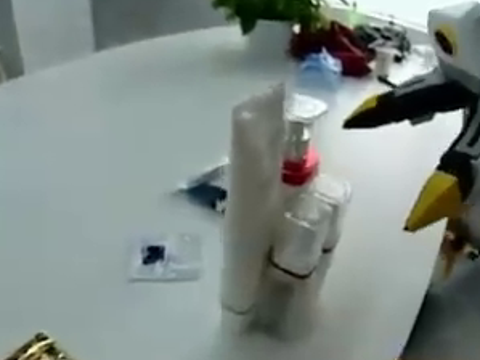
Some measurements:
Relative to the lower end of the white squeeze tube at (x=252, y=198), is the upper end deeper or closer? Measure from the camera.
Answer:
Closer
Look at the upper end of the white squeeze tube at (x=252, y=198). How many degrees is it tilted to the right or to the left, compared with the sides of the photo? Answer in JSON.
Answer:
{"direction": "right", "degrees": 6}
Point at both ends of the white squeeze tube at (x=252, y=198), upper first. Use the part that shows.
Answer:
(x=262, y=82) and (x=236, y=315)
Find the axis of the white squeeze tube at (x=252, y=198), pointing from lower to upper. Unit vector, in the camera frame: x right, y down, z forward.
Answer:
[0.07, -0.85, -0.52]
